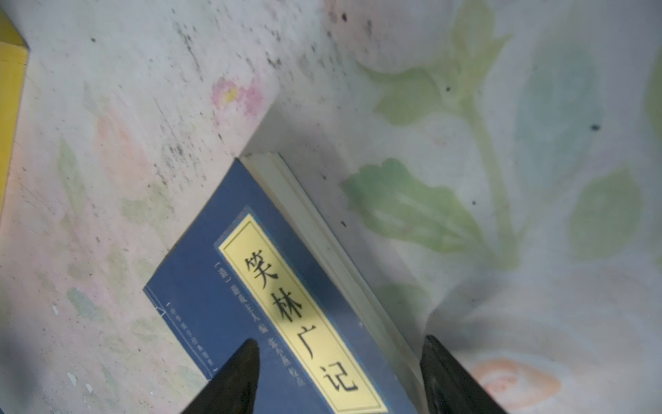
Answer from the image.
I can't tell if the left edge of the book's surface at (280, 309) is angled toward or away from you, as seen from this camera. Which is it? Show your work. Normal (right, down, forward): (-0.39, 0.23, -0.89)
Result: Away from me
